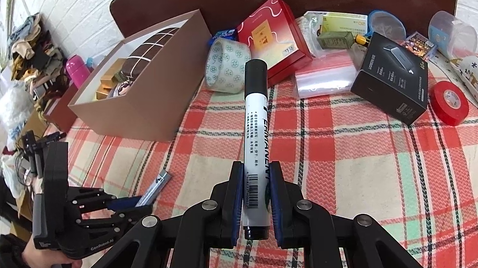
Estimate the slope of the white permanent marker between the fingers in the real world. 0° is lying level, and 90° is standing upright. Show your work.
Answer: Ends: lower (256,240); upper (255,59)
Axis, upper to lower (right, down, forward): (-0.03, 0.92, -0.38)
Up: (-0.32, -0.56, -0.77)
Result: 12 deg.
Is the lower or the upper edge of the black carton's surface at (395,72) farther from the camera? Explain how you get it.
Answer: Normal (right, down, forward): (-0.15, -0.39, -0.91)
Result: Upper.
